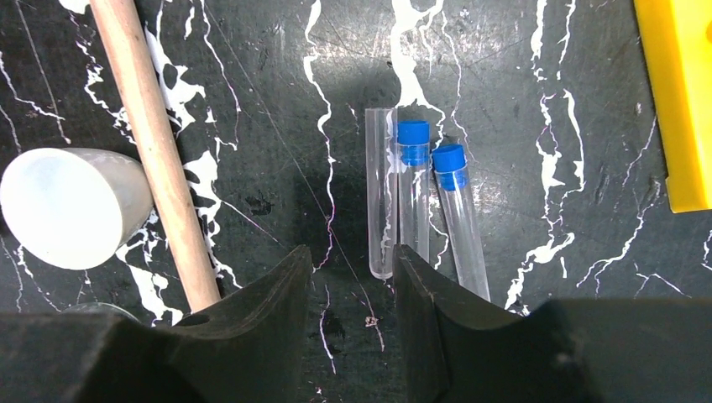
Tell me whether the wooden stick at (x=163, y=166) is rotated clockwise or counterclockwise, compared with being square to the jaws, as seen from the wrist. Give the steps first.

Ends: upper (x=111, y=0); lower (x=207, y=307)
Axis, lower to upper (right, down, forward): (-0.14, -0.94, -0.30)
Fingers: (-0.01, -0.76, 0.65)
Result: CCW.

